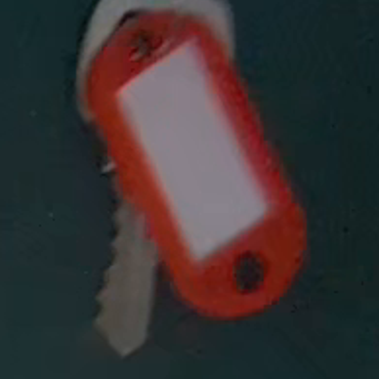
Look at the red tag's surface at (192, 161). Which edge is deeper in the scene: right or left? Right
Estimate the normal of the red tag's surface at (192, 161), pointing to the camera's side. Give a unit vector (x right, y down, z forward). (0.45, -0.12, -0.89)
